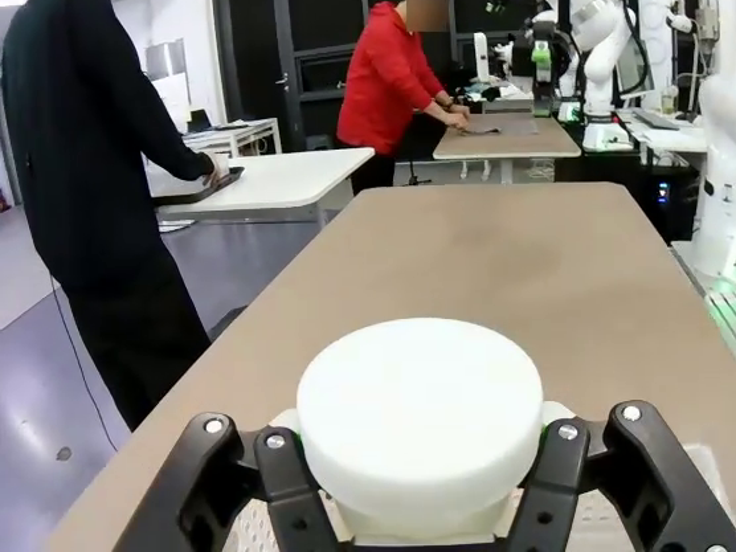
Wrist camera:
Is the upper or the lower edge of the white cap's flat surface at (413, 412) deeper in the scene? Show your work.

Normal (right, down, forward): (-0.13, -0.85, -0.52)
Result: The upper edge

